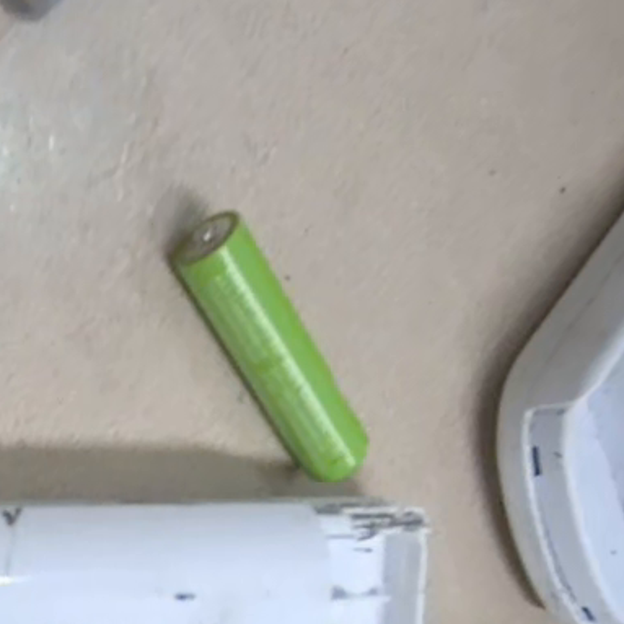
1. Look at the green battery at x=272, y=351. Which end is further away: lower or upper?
Lower
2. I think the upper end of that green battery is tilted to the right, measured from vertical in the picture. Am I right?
No
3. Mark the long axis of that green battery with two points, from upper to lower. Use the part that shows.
x=197, y=225 and x=348, y=477
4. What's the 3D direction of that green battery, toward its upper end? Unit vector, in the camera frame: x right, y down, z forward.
(-0.46, -0.75, -0.48)
